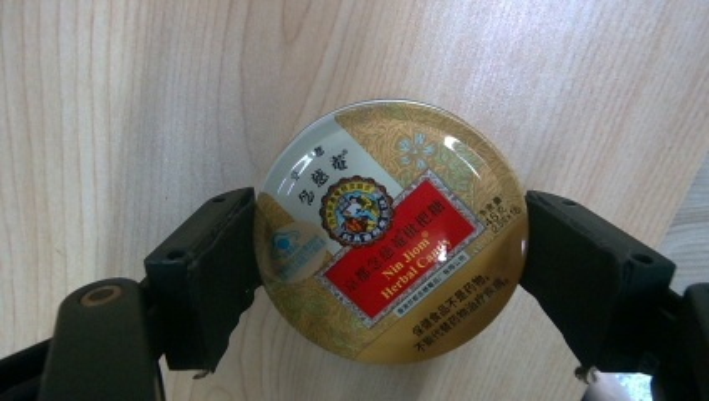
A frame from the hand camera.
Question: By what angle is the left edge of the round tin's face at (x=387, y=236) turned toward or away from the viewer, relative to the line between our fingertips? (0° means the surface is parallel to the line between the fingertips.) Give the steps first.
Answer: Normal (right, down, forward): (-0.03, 0.21, -0.98)
Line between the fingertips: (1.00, 0.00, 0.00)
Result: 2 degrees away

